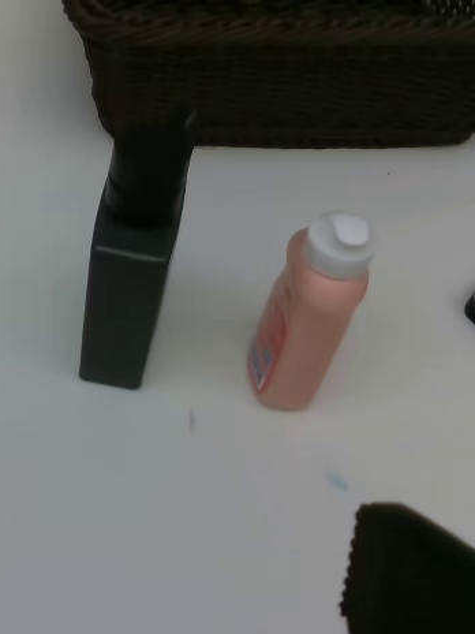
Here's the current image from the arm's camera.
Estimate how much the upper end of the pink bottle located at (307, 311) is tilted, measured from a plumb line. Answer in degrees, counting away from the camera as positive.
9
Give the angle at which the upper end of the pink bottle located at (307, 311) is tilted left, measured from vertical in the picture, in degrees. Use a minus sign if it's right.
-21
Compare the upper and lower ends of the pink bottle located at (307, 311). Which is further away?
The lower end
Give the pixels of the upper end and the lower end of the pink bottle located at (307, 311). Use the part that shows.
(346, 213) and (270, 406)
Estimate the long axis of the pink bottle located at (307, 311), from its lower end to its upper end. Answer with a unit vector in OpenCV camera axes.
x=0.21, y=-0.71, z=-0.67
